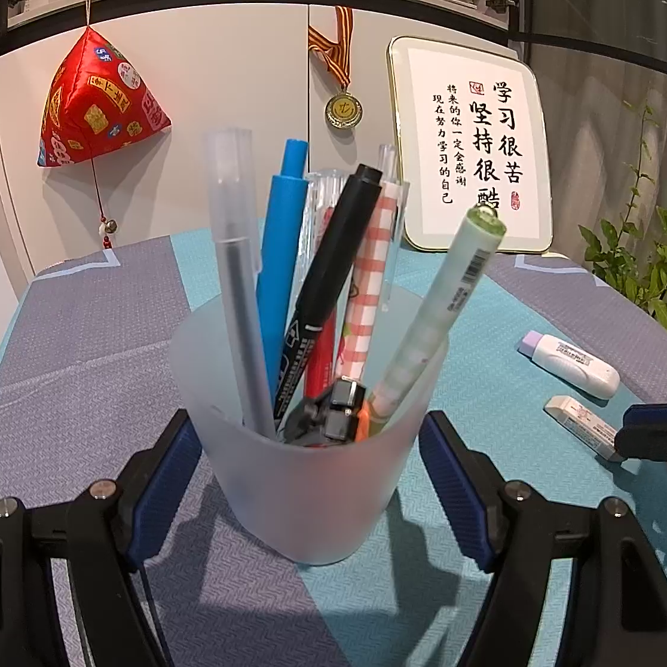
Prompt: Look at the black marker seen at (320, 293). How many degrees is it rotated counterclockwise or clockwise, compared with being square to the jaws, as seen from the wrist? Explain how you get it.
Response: Ends: lower (270, 420); upper (371, 167)
Axis, upper to lower (right, down, forward): (-0.37, 0.86, 0.35)
Fingers: (-0.06, -0.30, 0.95)
Result: 20 degrees CW

